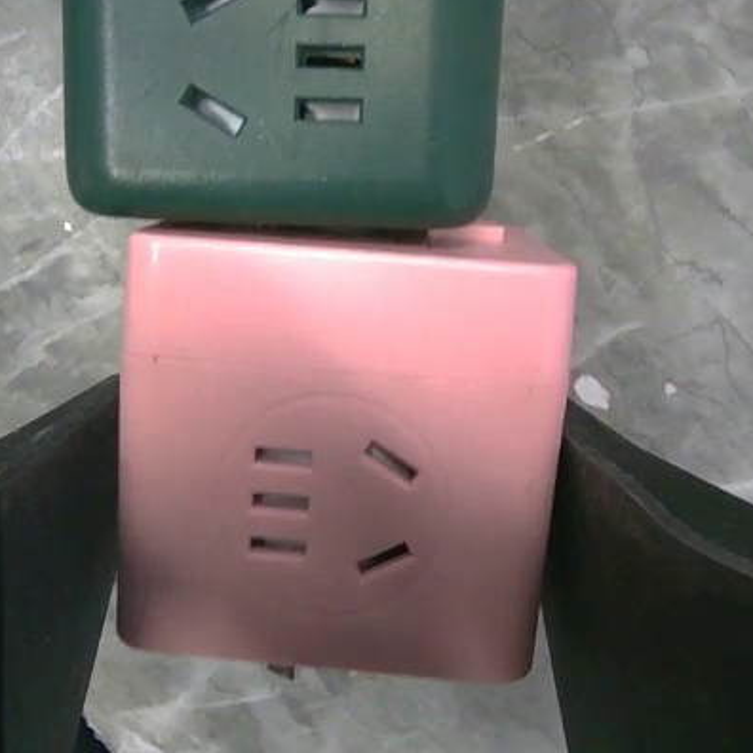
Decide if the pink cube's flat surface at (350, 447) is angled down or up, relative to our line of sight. Down
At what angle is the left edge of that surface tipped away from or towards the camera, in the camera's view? 3° away
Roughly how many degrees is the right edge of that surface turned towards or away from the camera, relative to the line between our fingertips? 2° towards
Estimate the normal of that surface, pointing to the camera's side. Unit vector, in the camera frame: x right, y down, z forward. (-0.02, 0.24, -0.97)
